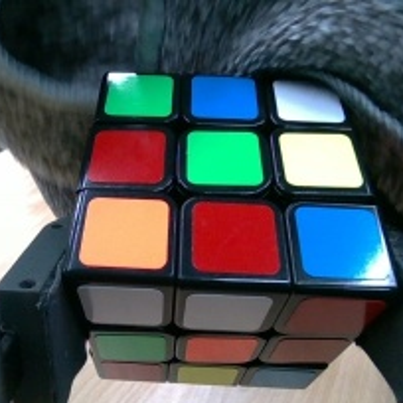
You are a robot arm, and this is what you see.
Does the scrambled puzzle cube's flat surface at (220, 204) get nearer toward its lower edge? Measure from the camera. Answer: Yes.
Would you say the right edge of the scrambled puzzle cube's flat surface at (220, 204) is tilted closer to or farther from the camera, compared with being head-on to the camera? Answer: Farther from the camera.
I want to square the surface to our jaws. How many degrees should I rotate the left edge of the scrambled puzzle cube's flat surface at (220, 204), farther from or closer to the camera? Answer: Turn it farther from the camera by 1 deg.
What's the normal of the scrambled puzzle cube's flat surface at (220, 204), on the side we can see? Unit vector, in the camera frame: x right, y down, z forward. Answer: x=0.08, y=-0.55, z=-0.83
